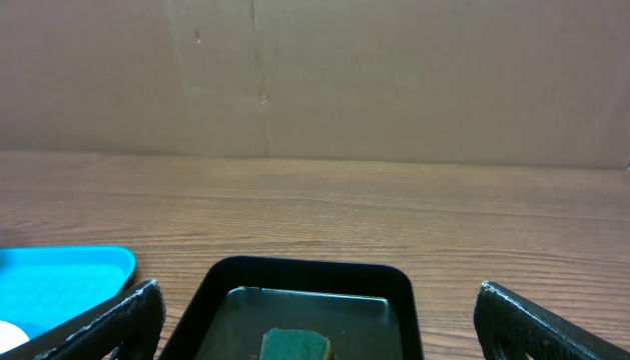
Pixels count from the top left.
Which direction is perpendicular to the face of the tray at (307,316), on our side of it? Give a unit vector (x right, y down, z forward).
(-0.03, -0.89, -0.46)
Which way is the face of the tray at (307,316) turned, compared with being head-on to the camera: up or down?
up
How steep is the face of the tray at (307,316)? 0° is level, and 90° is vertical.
1 degree
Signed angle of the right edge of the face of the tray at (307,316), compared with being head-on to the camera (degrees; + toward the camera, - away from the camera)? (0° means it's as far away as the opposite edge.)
3
